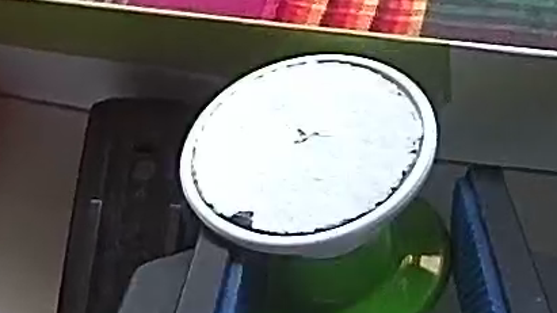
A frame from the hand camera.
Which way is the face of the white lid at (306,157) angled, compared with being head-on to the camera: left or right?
Left
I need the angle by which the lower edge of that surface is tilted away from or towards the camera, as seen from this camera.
Towards the camera by 39°
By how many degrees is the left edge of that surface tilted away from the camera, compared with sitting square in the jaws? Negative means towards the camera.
9
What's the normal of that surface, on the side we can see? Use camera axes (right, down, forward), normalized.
x=-0.22, y=-0.62, z=-0.75
